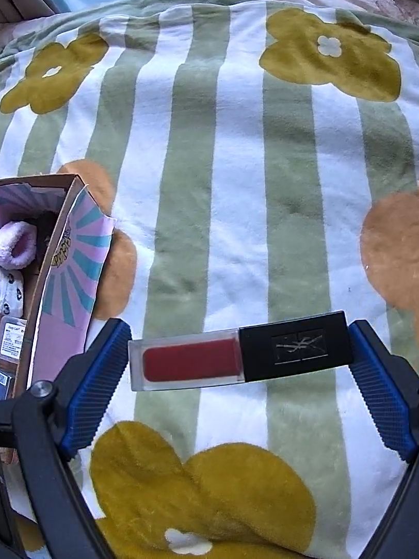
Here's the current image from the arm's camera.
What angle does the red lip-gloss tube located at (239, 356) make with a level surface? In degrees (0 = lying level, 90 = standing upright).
3 degrees
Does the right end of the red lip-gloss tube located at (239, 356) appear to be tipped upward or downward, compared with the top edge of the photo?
Up
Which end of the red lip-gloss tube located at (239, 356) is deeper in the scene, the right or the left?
Left
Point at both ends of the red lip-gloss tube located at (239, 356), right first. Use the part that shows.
(348, 335) and (129, 367)
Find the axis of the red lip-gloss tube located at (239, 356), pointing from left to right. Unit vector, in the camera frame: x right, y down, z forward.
(0.97, -0.17, -0.18)
